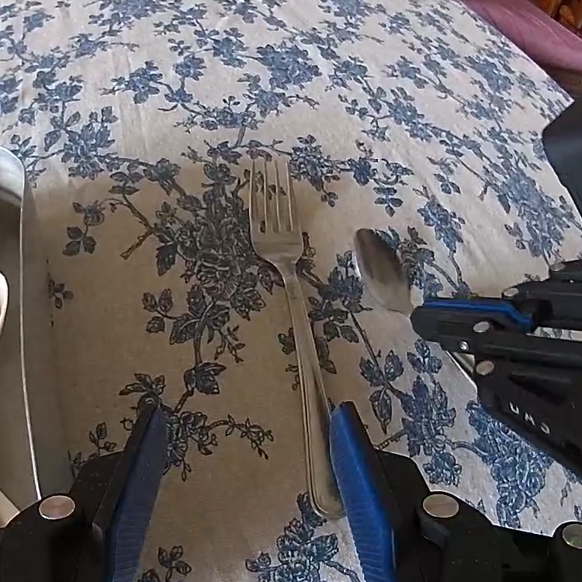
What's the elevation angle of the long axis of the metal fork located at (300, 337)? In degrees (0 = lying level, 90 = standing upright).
1 deg

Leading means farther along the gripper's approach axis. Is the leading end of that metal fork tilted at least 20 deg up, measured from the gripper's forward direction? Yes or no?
yes

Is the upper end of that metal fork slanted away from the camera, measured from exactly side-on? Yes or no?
yes

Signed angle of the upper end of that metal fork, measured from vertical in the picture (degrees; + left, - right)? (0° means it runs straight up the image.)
11

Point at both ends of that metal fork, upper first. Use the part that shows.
(264, 156) and (332, 518)

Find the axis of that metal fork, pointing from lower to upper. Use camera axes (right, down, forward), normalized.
[-0.16, -0.85, 0.50]

